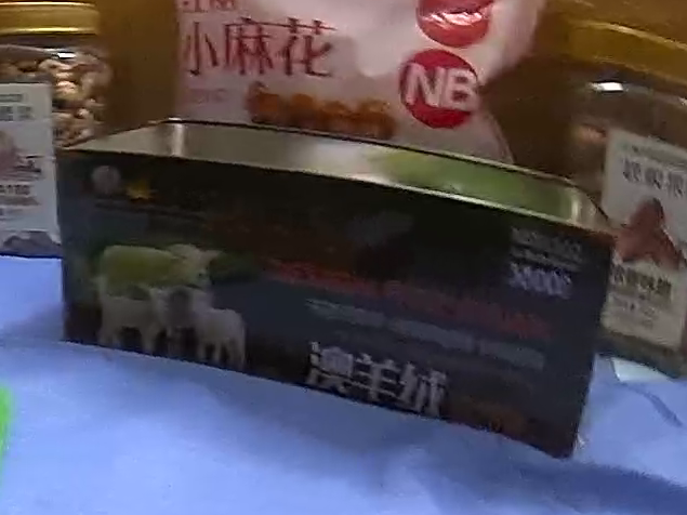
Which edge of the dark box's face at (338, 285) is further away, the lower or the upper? Lower.
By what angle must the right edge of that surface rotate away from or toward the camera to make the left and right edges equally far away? Turn it away from the camera by 11 deg.
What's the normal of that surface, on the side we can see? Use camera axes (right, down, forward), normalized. (-0.18, 0.21, -0.96)
